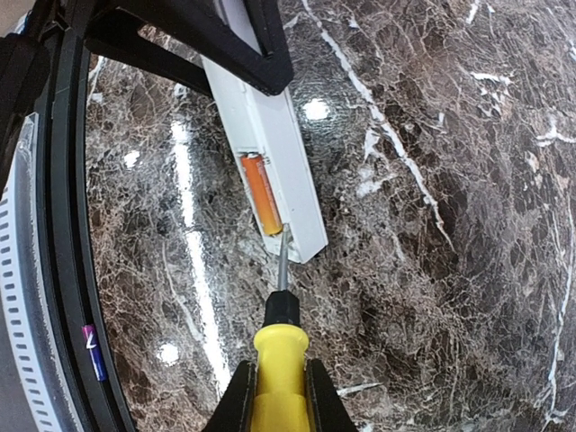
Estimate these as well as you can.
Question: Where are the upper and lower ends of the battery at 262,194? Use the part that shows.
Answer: 250,153 and 274,234

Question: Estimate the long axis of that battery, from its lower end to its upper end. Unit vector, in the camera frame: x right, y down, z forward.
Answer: x=-0.23, y=-0.86, z=-0.45

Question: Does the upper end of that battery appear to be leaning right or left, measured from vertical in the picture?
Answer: left

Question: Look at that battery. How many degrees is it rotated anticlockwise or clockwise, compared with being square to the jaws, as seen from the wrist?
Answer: anticlockwise by 14°

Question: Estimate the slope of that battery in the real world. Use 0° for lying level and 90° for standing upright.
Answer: 33°

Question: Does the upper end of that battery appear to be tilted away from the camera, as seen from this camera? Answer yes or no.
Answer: no

